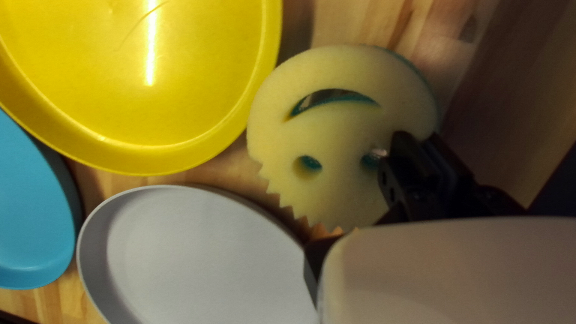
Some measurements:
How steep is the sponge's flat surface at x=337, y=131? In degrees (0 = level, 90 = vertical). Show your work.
Normal (right, down, forward): (-0.21, 0.38, -0.90)
Up: (-0.17, 0.43, -0.89)
Result: 4 degrees
